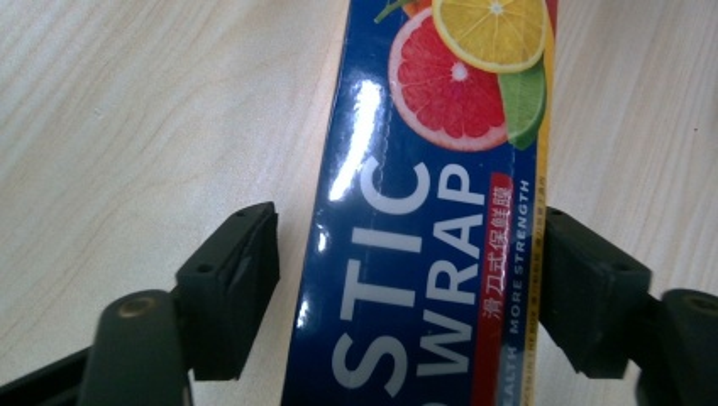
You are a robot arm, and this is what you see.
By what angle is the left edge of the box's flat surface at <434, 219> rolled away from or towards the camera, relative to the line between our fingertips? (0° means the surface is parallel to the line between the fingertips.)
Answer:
towards the camera by 5°
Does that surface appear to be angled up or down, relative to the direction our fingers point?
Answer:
up
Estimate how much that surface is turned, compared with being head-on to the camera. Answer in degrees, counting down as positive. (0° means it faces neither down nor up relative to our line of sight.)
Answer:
-7
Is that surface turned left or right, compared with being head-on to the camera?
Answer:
right
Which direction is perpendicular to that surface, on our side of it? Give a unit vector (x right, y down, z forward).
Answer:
(0.09, -0.16, -0.98)
